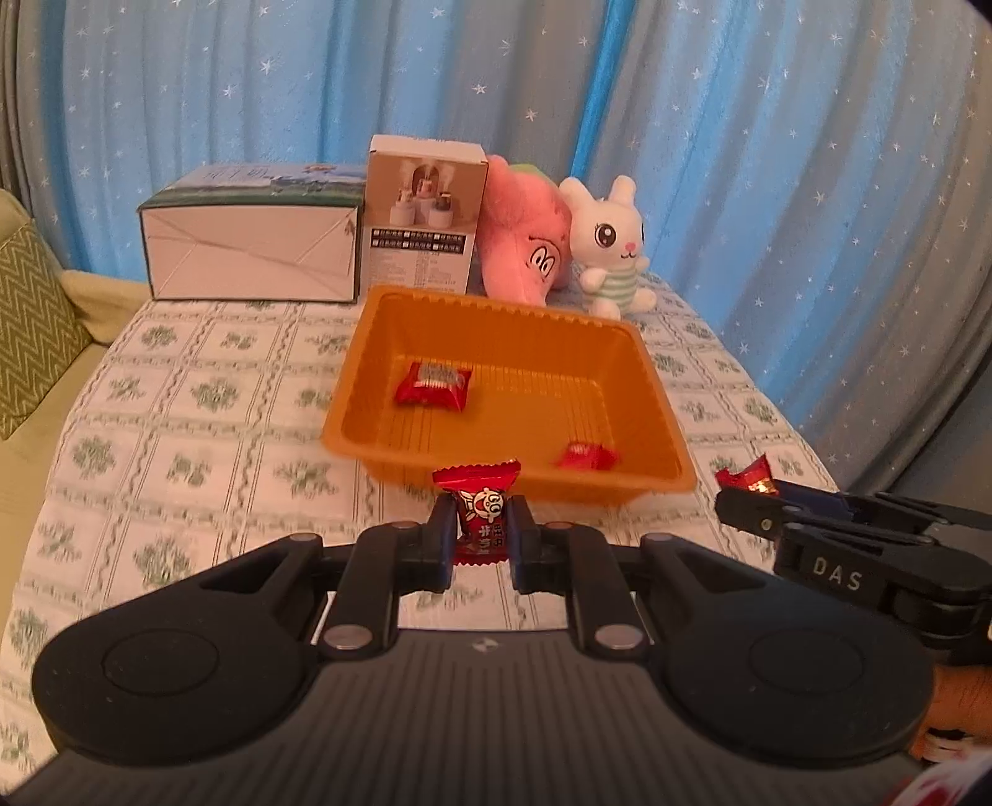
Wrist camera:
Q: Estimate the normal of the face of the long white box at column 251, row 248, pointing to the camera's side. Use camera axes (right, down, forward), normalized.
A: x=0.19, y=0.63, z=-0.75
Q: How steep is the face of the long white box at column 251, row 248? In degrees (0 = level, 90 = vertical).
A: 86 degrees
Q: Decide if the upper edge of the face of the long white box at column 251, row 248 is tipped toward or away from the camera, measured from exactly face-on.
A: toward
